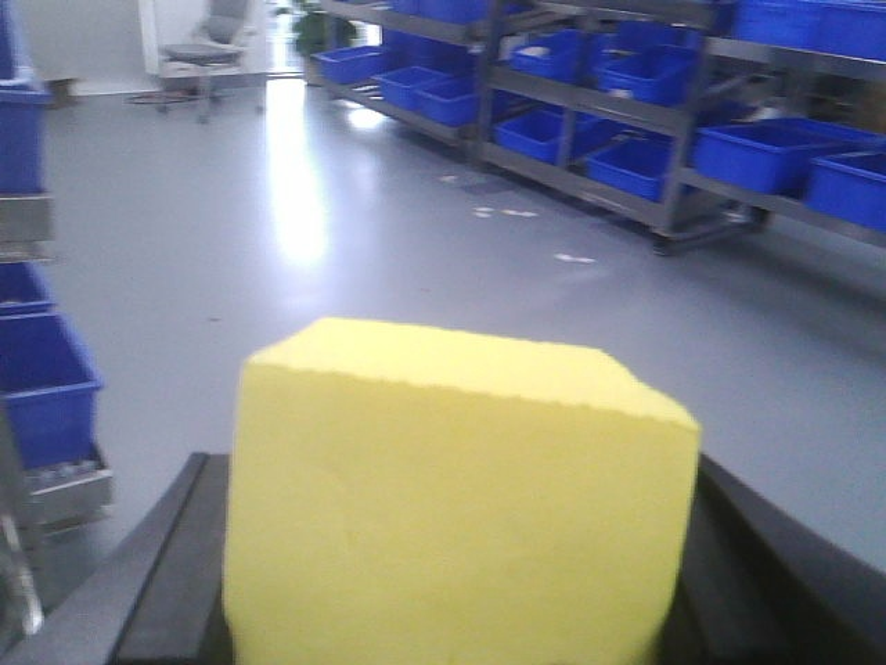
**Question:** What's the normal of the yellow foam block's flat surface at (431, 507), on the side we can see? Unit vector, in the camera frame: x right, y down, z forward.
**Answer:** x=-0.01, y=0.19, z=-0.98

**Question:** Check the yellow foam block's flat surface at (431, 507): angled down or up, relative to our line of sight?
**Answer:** down

